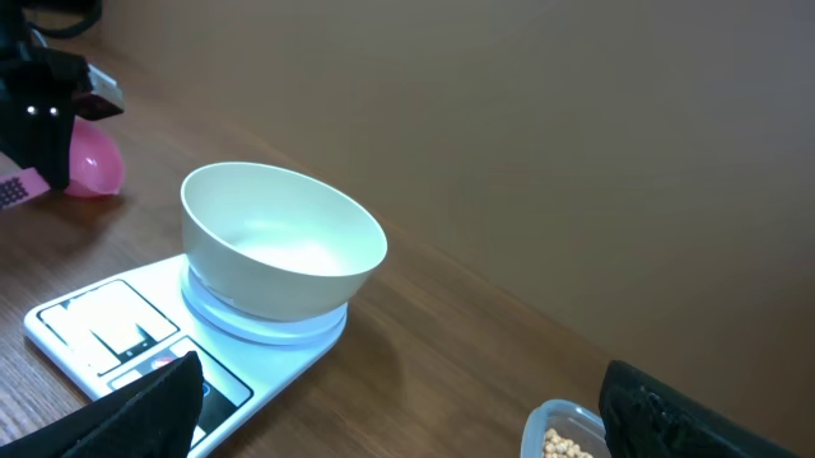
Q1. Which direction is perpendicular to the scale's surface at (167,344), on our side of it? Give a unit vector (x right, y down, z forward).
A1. x=0.37, y=-0.80, z=-0.48

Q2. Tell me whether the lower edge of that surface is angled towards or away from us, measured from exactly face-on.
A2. towards us

